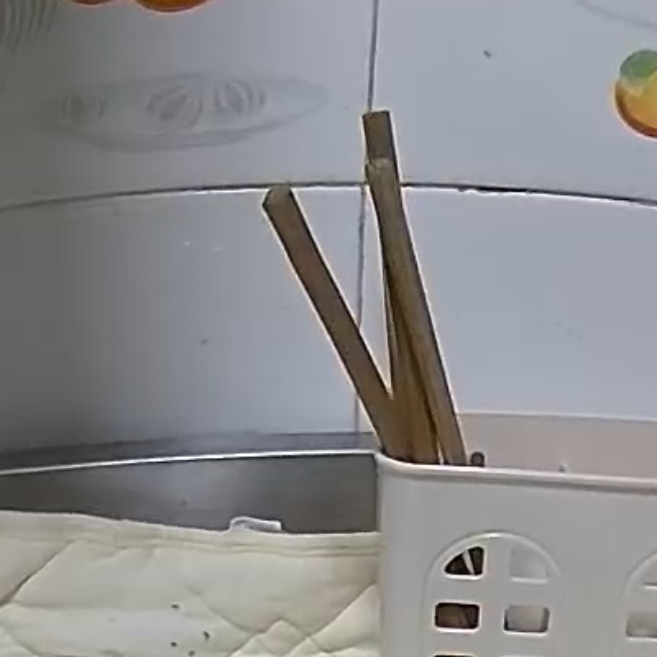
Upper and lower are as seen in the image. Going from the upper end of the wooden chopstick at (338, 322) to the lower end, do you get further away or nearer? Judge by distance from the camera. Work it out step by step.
Ends: lower (404, 458); upper (272, 188)
Axis, upper to lower (right, down, forward): (0.40, 0.82, 0.40)
Result: Further away
